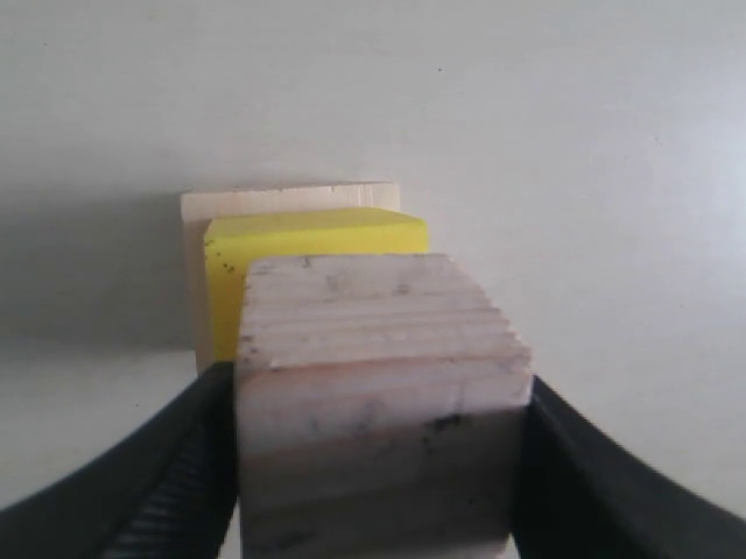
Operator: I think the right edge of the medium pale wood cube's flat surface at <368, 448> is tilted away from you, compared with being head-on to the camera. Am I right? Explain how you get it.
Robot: Normal (right, down, forward): (0.15, 0.35, -0.92)
Result: yes
